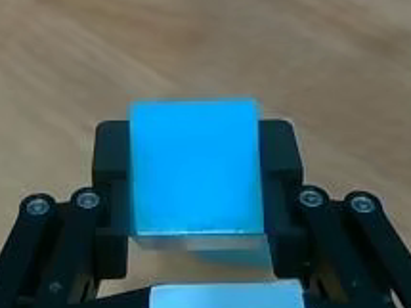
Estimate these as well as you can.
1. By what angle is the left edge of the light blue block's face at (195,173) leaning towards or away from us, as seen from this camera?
1 degree away from us
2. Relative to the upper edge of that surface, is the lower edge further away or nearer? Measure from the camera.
Nearer
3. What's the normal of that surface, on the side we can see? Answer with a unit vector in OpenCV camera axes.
x=-0.01, y=-0.36, z=-0.93
